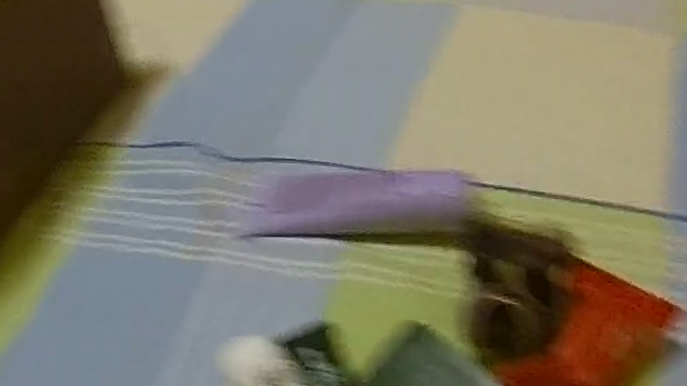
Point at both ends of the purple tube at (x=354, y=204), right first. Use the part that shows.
(x=471, y=201) and (x=238, y=210)
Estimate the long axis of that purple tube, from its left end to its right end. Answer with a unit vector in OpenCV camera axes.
(0.91, -0.05, -0.40)
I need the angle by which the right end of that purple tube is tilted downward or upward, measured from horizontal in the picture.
Up by 2 deg
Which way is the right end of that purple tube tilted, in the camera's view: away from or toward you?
Toward
